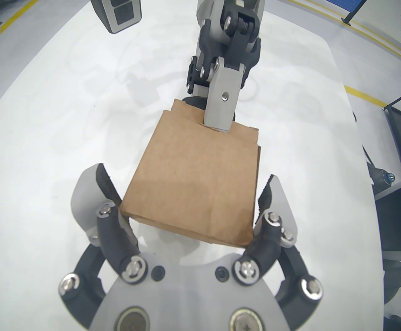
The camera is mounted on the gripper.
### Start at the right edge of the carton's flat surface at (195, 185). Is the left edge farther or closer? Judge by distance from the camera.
Closer.

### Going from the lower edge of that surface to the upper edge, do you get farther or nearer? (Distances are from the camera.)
Farther.

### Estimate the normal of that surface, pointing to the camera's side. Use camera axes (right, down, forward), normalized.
[0.23, -0.43, -0.87]

